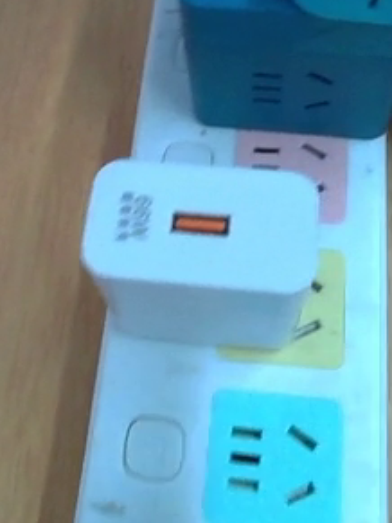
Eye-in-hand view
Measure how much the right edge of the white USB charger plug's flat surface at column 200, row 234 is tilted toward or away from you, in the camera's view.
Toward me by 2°.
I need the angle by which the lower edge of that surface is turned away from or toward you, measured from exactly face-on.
Toward me by 22°.
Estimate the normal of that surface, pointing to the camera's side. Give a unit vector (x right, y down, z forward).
(-0.04, -0.33, -0.94)
